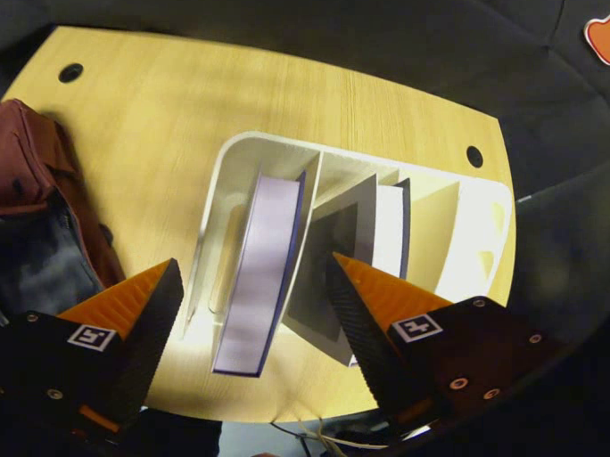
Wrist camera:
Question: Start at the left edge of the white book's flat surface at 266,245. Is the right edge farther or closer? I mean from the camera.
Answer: farther

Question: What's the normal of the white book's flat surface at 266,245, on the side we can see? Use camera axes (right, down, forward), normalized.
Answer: x=0.30, y=0.05, z=-0.95

